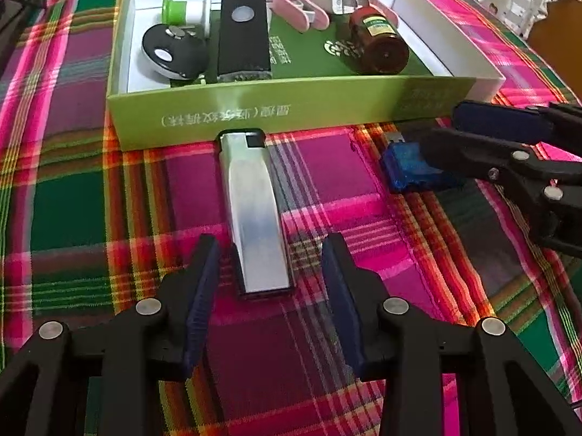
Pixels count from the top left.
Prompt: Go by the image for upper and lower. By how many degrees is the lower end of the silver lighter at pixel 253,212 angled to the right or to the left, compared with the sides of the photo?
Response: 10° to the right

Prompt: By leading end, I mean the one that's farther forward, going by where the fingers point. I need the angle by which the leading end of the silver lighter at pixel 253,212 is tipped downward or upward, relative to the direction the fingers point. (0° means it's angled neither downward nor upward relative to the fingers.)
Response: 39° upward

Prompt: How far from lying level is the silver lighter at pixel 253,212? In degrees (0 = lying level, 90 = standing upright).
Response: 1°

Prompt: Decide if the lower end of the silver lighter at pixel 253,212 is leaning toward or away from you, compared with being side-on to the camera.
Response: toward me

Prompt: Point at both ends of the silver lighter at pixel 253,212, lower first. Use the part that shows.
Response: 269,295 and 239,128

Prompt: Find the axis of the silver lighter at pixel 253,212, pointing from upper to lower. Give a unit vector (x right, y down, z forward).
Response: (0.21, 0.89, -0.40)

